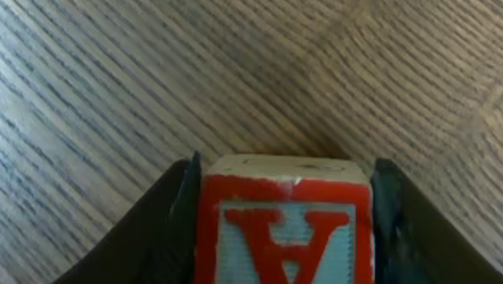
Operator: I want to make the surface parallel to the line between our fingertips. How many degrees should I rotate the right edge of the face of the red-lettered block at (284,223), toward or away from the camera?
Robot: turn it toward the camera by 1°
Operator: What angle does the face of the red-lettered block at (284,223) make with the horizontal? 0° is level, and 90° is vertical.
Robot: 6°
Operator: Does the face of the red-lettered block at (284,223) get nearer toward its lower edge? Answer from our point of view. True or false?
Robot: false
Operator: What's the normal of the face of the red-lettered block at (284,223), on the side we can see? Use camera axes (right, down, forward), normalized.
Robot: (-0.05, 0.17, -0.98)
